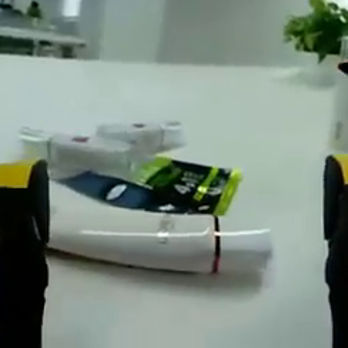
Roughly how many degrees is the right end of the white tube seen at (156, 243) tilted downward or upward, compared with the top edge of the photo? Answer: 8° downward
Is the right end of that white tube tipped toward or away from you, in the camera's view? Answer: toward me
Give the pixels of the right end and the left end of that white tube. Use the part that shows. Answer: (272, 248) and (43, 217)
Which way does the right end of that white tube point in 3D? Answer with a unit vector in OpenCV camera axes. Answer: [0.99, 0.09, -0.10]
